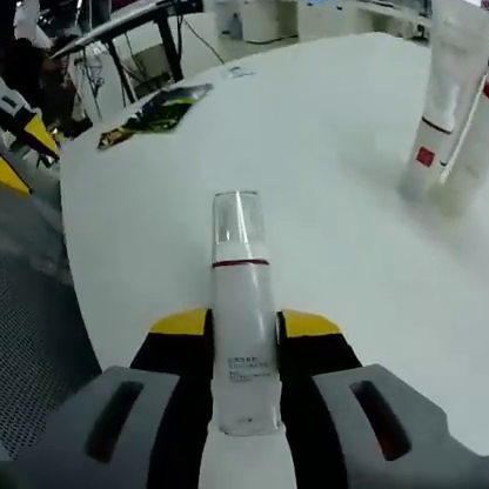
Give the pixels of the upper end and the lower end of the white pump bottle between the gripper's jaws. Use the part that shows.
(237, 192) and (248, 436)
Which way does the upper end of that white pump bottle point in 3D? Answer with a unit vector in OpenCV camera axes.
[-0.05, -0.90, 0.43]
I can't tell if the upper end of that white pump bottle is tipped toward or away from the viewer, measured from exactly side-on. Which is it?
Away
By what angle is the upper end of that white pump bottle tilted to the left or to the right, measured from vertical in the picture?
Left by 3°
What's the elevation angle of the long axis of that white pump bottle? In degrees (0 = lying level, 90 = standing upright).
6°
